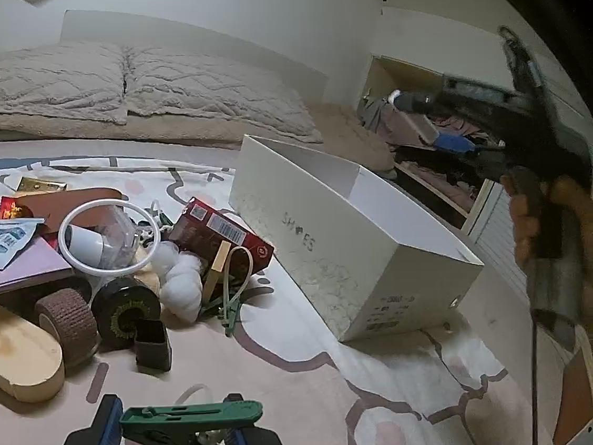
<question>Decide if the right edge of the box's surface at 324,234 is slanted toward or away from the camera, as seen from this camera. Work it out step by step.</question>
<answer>Normal (right, down, forward): x=-0.77, y=-0.06, z=-0.63
Result: toward the camera</answer>
